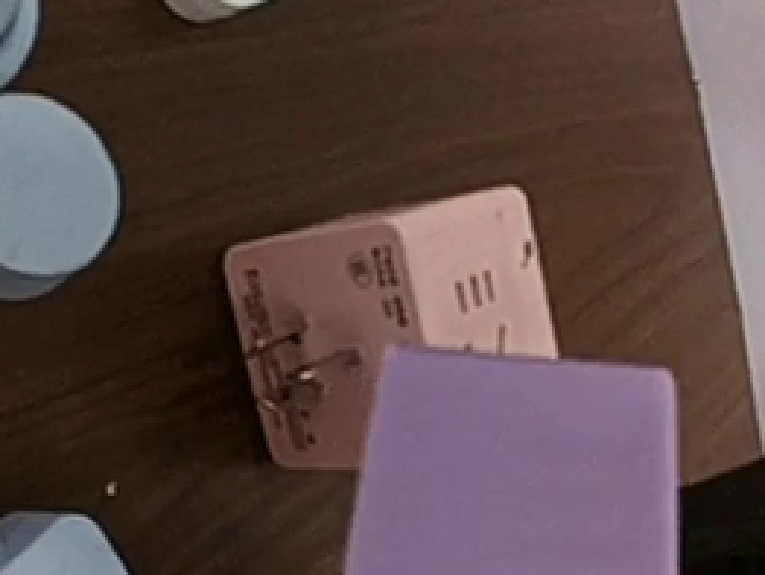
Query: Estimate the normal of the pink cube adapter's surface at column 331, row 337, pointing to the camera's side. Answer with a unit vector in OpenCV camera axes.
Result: (-0.59, 0.20, -0.78)
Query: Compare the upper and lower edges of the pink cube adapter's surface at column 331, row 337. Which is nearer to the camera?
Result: the upper edge
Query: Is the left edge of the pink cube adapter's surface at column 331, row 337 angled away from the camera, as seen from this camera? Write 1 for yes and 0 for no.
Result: 1
